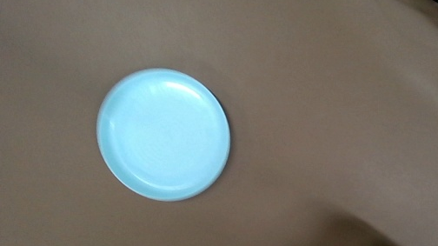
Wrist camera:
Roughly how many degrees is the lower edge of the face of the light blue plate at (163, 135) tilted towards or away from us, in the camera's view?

5 deg away from us

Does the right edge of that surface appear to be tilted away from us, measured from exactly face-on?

no

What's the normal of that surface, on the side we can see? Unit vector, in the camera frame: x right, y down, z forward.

[-0.12, 0.04, -0.99]

